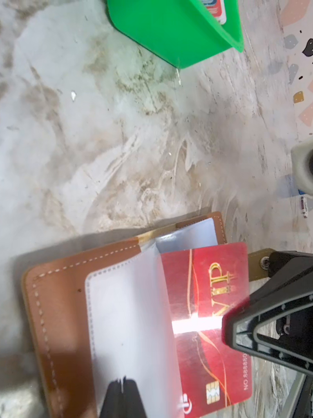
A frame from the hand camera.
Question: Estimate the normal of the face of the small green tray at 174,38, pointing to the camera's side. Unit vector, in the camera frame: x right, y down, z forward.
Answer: [0.01, 1.00, 0.05]

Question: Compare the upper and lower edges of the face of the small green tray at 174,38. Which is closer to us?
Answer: upper

